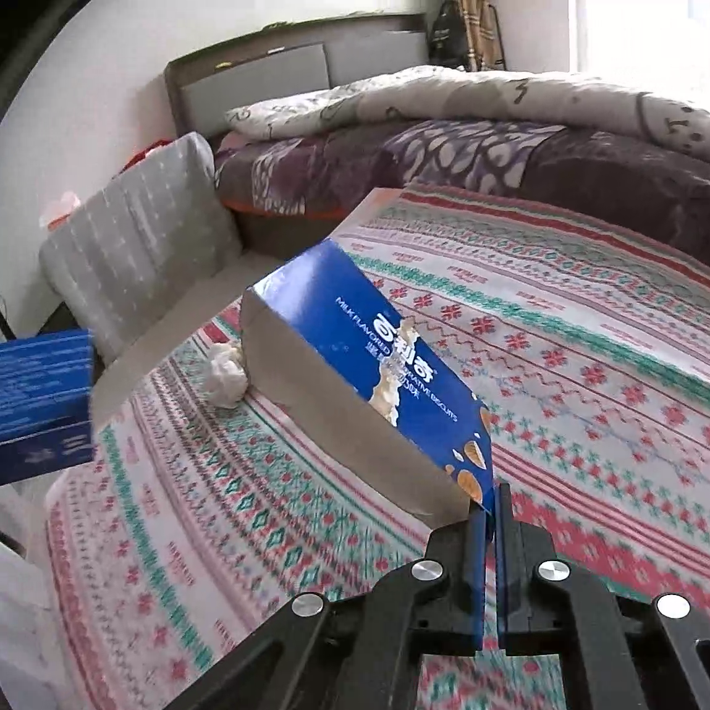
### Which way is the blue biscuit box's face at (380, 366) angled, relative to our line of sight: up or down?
Up

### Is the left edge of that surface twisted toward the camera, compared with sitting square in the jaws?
Yes

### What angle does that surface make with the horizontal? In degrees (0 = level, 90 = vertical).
58°

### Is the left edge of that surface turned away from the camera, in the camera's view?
No

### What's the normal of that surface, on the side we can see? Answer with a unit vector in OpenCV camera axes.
[0.64, -0.52, -0.57]

